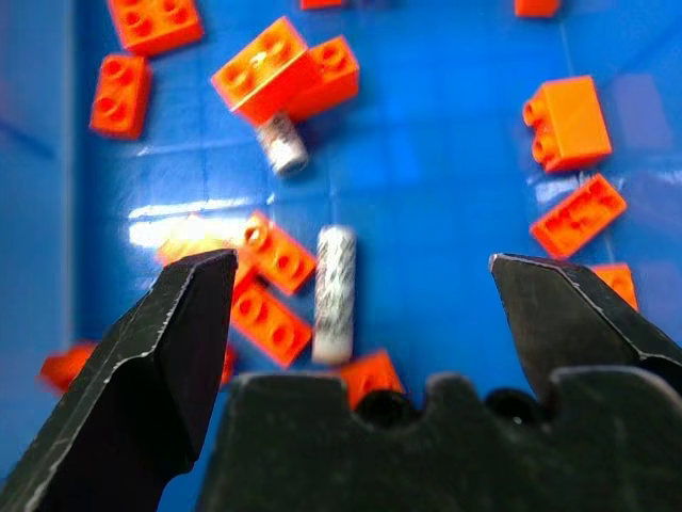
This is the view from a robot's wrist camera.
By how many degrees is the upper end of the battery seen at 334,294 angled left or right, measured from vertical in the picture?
Right by 3°

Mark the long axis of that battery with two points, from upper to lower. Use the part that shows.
338,225 and 330,364

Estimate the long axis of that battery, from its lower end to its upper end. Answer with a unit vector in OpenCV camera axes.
(0.05, -0.99, 0.14)

